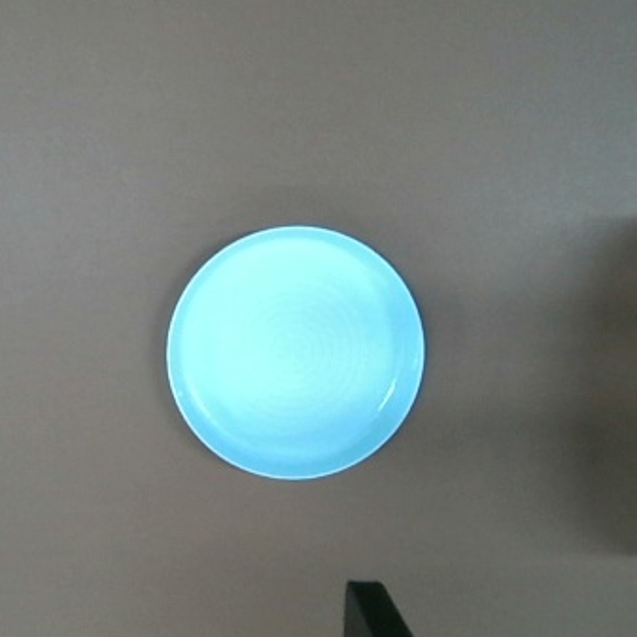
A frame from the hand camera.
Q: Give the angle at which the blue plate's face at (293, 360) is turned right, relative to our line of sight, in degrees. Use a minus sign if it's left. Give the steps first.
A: Normal (right, down, forward): x=0.13, y=0.12, z=-0.98
Result: 6
